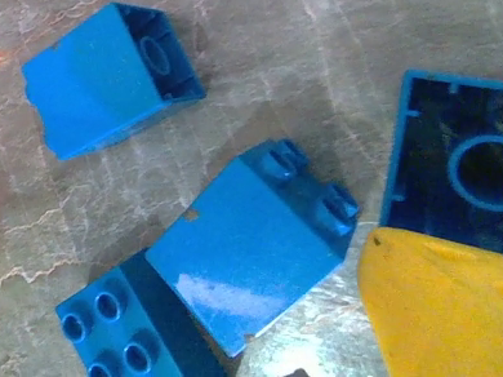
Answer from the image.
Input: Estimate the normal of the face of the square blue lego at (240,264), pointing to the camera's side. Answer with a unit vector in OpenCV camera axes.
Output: x=-0.29, y=0.22, z=-0.93
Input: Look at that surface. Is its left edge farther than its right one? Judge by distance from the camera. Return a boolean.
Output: true
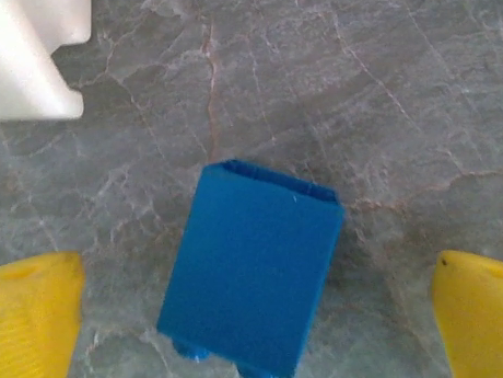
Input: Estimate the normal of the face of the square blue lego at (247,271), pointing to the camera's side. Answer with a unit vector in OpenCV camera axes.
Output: x=-0.16, y=0.11, z=-0.98
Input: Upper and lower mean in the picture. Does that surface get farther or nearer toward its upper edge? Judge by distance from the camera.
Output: nearer
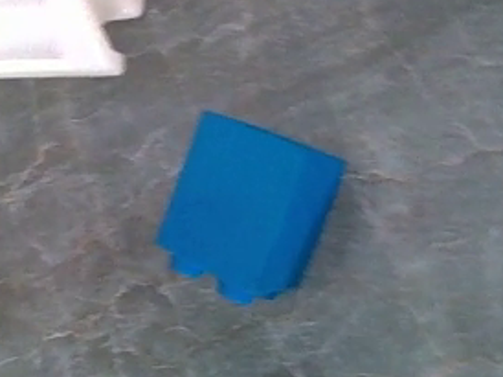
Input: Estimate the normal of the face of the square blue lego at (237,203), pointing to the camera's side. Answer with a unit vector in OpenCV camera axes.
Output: x=-0.43, y=-0.07, z=-0.90
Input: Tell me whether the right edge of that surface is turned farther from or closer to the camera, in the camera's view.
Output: closer
